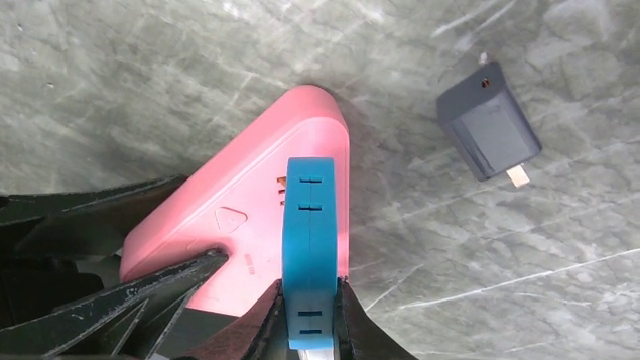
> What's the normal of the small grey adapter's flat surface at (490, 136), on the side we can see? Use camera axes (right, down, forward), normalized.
(-0.18, 0.56, -0.81)
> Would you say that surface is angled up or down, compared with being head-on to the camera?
down
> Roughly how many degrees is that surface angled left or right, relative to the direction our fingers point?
left by 9°
